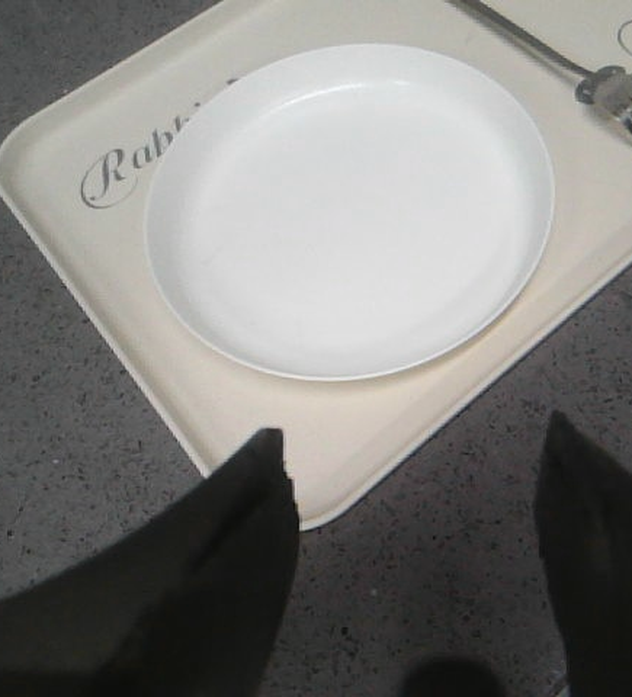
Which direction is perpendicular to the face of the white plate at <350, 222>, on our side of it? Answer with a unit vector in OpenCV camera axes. (-0.23, -0.40, -0.89)
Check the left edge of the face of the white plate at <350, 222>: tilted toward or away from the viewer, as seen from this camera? Away
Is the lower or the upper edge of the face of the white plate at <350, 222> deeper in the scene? Upper
